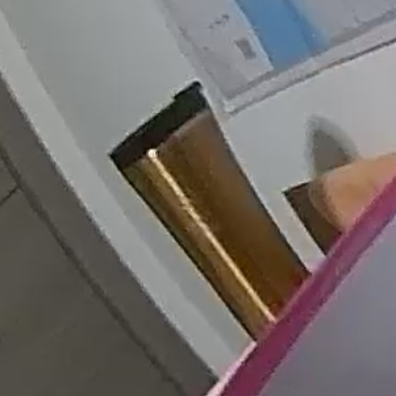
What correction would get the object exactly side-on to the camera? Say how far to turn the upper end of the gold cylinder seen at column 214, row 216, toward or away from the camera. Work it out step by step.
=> Ends: upper column 150, row 113; lower column 284, row 315
Axis, lower to upper (right, down, forward): (-0.57, -0.79, -0.23)
Result: Turn it away from the camera by 15 deg.
